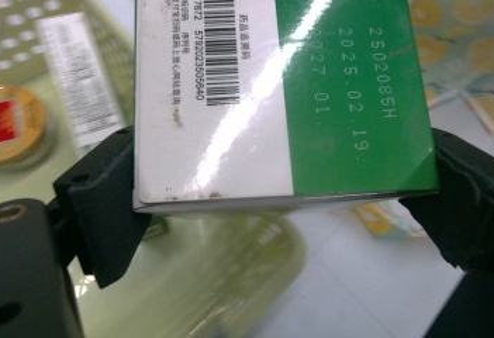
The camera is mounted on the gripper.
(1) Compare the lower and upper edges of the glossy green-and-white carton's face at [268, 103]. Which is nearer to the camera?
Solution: the lower edge
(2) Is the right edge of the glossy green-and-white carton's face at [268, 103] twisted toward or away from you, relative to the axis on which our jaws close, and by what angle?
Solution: away from me by 3 degrees
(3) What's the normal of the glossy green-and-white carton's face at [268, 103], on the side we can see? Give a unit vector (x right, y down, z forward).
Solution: (0.01, -0.21, -0.98)
